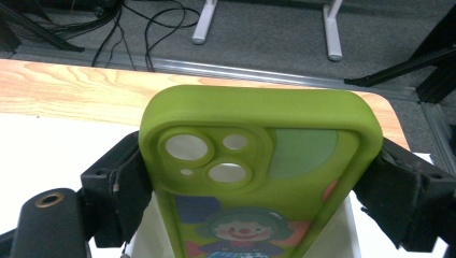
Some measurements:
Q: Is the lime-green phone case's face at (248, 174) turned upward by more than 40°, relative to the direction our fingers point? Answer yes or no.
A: No
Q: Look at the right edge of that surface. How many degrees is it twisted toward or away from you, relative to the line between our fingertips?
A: 0°
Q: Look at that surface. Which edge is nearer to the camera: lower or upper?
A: The upper edge
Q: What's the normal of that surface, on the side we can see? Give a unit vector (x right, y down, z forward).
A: x=0.00, y=0.62, z=-0.78
